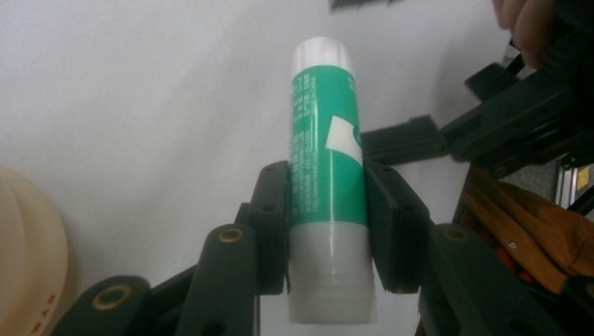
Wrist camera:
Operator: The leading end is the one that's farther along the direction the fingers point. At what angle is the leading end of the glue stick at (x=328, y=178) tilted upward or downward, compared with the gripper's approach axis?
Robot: 48° up.
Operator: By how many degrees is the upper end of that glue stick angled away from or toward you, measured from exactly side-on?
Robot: 28° away.
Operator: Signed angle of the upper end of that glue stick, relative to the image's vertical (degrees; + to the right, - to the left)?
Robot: -1
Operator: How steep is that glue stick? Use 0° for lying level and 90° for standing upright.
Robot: 4°.
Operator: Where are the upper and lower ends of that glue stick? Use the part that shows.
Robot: (x=324, y=37) and (x=331, y=323)
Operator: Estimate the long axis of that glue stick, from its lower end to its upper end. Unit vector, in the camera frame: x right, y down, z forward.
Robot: (0.02, -0.91, 0.42)
